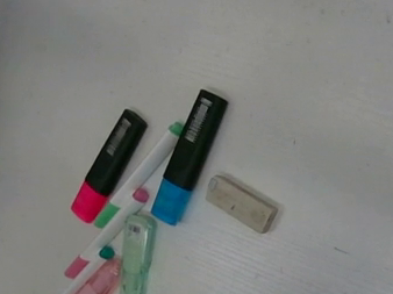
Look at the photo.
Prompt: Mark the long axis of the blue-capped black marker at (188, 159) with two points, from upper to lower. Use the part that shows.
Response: (214, 94) and (163, 221)

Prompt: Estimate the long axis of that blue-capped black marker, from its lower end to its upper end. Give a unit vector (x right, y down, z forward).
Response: (0.38, -0.91, -0.14)

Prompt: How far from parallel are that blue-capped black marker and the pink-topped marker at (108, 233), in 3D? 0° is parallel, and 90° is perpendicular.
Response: 24 degrees

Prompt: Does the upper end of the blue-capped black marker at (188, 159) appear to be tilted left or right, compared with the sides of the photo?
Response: right

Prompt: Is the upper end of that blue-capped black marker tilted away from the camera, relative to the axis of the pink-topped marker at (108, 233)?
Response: yes

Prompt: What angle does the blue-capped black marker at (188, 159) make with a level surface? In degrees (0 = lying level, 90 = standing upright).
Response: 2 degrees

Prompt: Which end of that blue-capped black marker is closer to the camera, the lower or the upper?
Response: the upper end

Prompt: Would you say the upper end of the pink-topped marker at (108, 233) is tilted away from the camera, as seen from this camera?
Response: no

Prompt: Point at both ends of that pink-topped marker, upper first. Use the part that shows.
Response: (146, 190) and (68, 277)

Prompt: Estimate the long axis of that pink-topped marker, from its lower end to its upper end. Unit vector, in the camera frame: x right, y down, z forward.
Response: (0.64, -0.68, -0.35)

